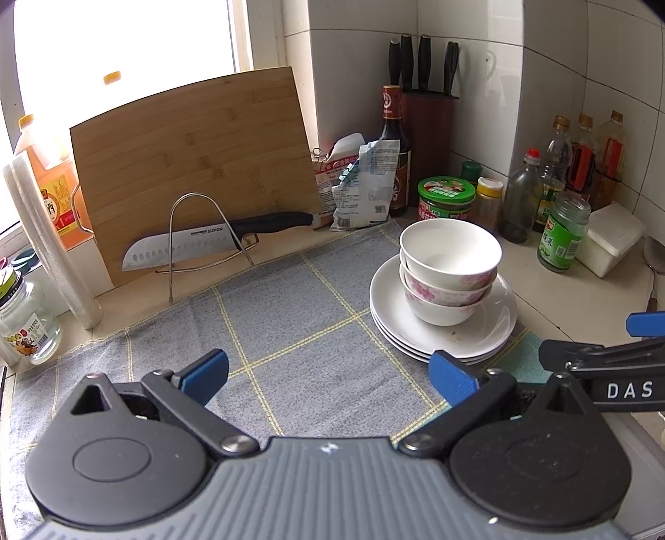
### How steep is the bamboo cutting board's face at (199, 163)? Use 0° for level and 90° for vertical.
70°

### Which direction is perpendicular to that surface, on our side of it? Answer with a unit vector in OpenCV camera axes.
(0.46, 0.24, -0.85)

